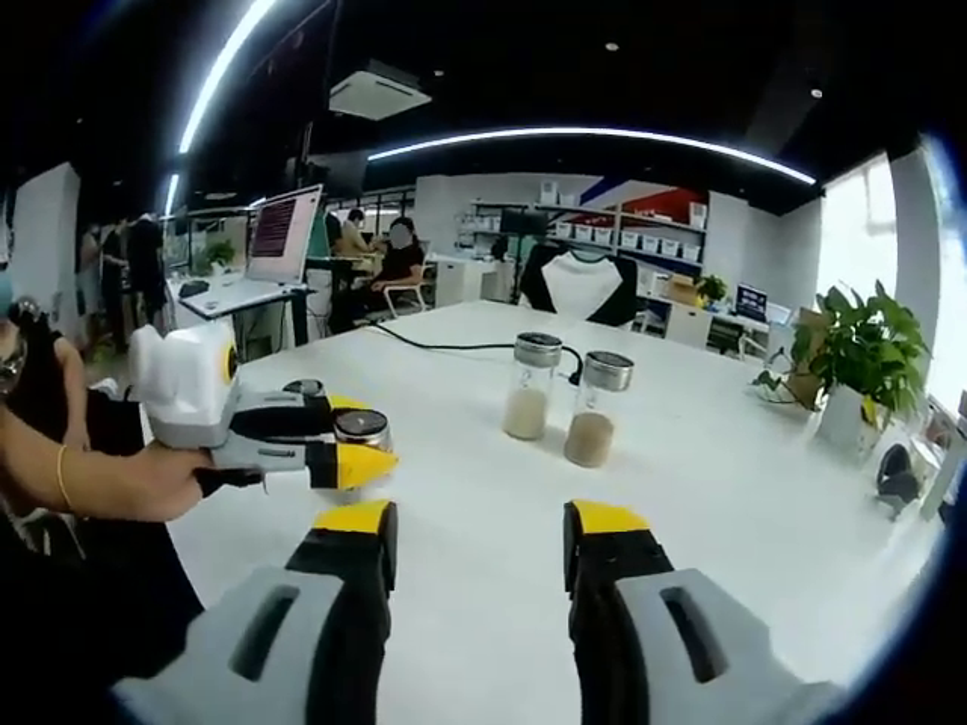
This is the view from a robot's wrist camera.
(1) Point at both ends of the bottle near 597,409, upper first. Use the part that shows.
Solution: 609,352 and 582,466
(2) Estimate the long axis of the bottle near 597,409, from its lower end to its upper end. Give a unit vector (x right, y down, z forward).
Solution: [0.06, -0.94, -0.34]
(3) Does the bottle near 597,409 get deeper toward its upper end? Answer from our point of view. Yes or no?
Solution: No.
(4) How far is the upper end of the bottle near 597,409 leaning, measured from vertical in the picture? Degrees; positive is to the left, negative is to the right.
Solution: -13
